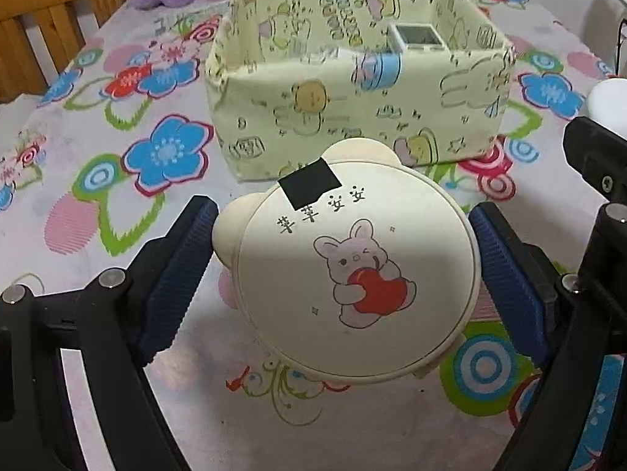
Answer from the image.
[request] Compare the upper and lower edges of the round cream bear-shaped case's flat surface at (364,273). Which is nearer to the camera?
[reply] the lower edge
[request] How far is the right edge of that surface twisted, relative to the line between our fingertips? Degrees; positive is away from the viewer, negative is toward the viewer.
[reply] -3
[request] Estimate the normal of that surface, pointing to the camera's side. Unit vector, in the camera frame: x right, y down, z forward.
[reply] x=-0.09, y=-0.43, z=-0.90
